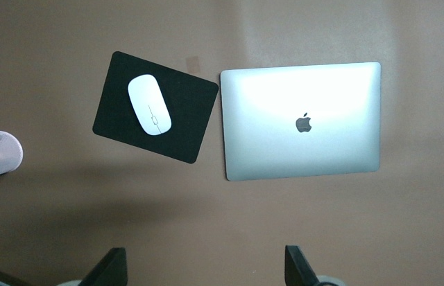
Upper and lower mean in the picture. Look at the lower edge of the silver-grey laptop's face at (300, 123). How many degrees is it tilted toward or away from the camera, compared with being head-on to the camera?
away by 3 degrees
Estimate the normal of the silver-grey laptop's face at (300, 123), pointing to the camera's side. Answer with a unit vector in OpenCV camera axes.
(0.01, 0.11, -0.99)
